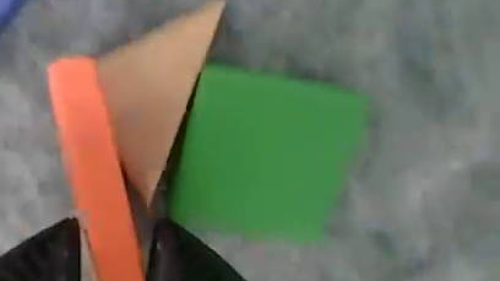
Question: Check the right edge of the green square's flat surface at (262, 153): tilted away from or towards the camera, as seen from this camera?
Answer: away from the camera

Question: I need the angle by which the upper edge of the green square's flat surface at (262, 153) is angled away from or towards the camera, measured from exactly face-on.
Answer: 17 degrees towards the camera

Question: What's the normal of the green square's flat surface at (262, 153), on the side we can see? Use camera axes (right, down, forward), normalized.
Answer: x=0.21, y=0.27, z=-0.94

